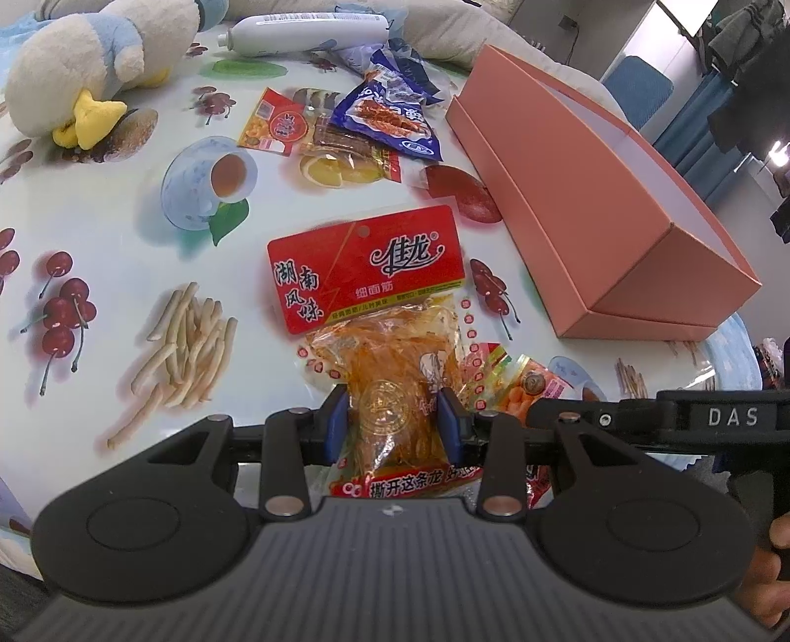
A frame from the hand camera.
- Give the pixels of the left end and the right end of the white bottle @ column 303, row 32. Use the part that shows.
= column 218, row 42 and column 388, row 31
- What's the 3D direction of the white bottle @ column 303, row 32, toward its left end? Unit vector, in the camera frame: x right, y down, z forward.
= x=-0.87, y=0.31, z=-0.38
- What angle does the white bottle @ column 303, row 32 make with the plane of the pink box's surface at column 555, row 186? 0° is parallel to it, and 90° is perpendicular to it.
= 68°
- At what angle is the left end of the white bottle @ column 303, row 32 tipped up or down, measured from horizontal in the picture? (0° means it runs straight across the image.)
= 4° down
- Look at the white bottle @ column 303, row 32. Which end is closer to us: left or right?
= left
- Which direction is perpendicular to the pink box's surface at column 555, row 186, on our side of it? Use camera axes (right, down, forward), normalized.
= x=-0.92, y=-0.07, z=-0.38
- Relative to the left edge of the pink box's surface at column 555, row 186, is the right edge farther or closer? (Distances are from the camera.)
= closer
